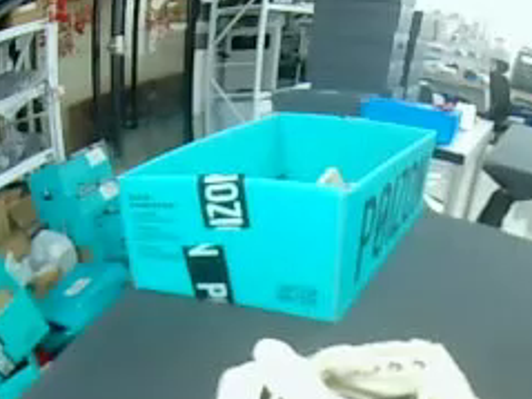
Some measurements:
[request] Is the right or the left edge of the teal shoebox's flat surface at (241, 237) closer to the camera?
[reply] the right edge
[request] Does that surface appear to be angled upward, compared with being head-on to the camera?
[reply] no
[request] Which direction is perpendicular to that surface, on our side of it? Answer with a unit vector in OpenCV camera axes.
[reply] [-0.45, 0.31, -0.84]
